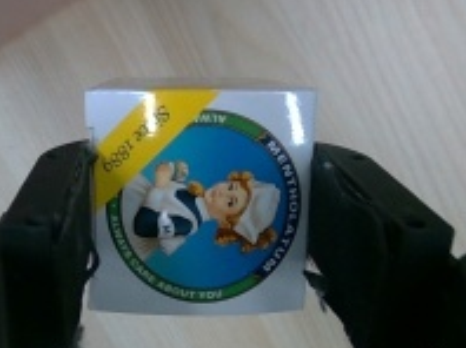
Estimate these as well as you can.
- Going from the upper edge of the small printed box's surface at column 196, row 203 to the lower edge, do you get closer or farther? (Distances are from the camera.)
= Farther
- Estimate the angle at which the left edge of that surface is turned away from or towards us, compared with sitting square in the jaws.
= Away by 4 degrees
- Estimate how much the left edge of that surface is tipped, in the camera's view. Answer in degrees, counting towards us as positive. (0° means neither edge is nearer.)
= 1
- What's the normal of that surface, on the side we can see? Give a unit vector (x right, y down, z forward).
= (0.09, 0.20, -0.98)
